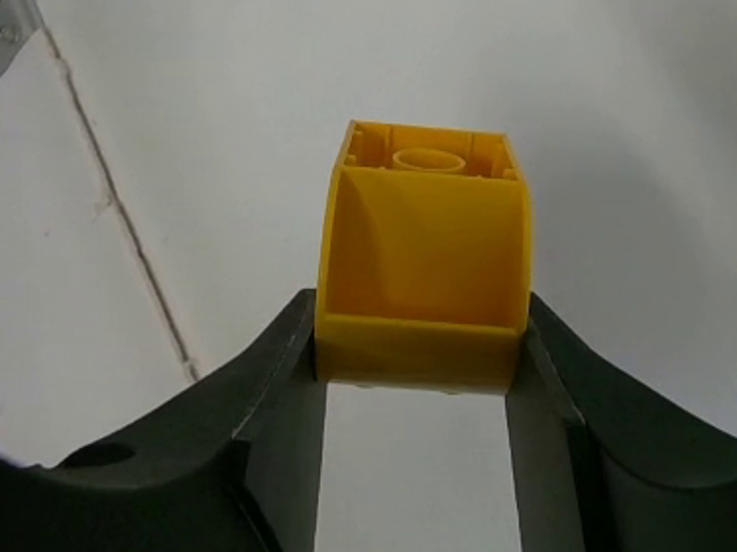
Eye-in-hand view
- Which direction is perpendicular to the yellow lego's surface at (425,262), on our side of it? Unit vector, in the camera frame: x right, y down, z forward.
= x=-0.06, y=-0.05, z=-1.00
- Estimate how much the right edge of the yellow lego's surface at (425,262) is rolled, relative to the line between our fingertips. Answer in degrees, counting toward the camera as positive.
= -1
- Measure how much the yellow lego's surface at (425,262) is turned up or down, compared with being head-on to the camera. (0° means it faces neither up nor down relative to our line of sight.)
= 4° up.
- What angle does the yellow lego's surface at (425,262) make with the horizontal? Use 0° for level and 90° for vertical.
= 32°.
